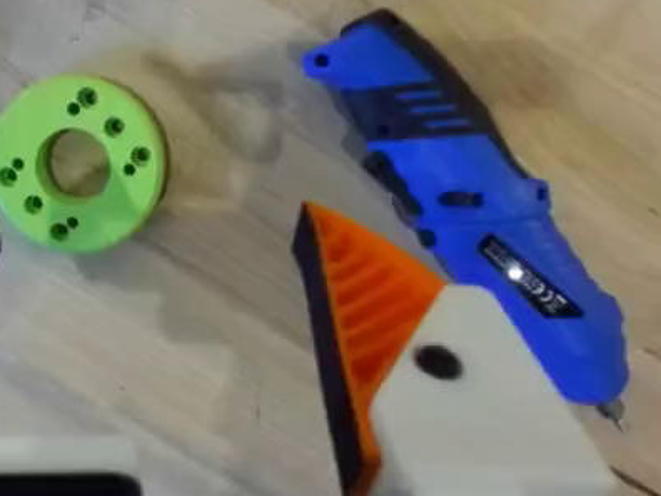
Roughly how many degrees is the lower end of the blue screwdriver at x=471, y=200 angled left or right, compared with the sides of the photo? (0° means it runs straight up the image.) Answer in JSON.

{"direction": "right", "degrees": 37}

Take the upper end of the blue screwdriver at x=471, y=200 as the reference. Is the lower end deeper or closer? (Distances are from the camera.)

deeper

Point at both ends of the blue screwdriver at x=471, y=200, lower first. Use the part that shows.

x=633, y=412 and x=339, y=27

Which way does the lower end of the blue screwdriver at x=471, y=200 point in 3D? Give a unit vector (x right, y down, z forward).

x=0.56, y=0.82, z=0.13

